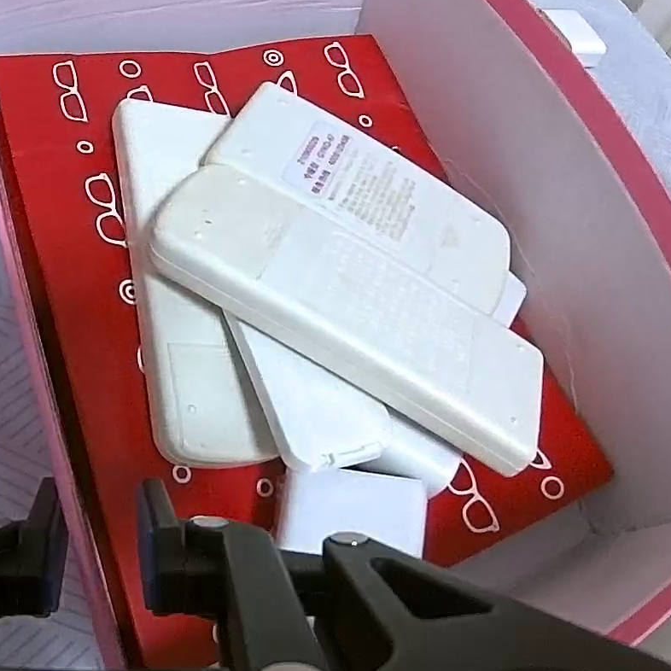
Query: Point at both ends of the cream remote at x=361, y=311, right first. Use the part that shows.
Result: x=546, y=437 and x=166, y=197
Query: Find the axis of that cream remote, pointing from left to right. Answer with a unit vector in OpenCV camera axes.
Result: x=0.85, y=0.52, z=0.09
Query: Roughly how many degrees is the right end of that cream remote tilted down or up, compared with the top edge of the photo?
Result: 32 deg down.
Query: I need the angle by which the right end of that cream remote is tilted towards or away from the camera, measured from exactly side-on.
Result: 7 deg away.
